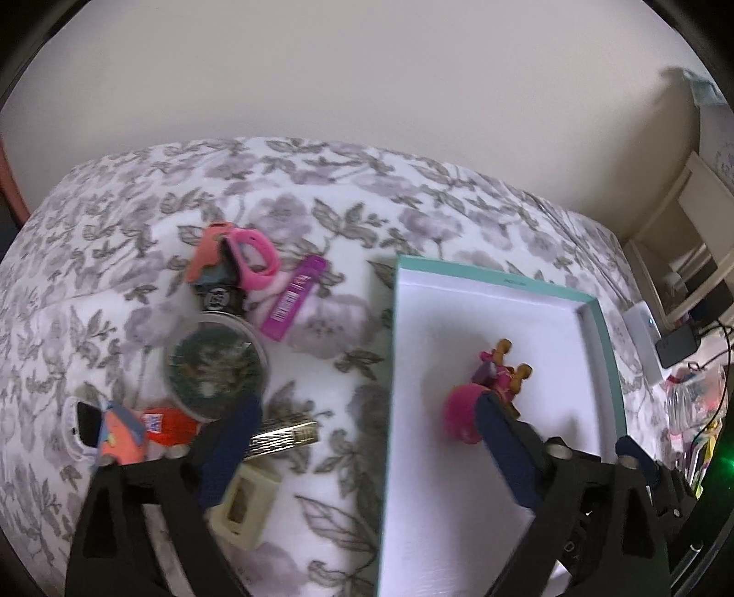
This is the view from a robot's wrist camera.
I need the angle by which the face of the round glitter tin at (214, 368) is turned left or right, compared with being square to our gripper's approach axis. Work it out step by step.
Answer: Normal (right, down, forward): (0.23, -0.15, -0.96)
Fingers: (-0.01, -0.21, 0.98)
Result: right by 13°
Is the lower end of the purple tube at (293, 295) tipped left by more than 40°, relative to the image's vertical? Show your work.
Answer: Ends: lower (268, 337); upper (319, 255)
Result: no
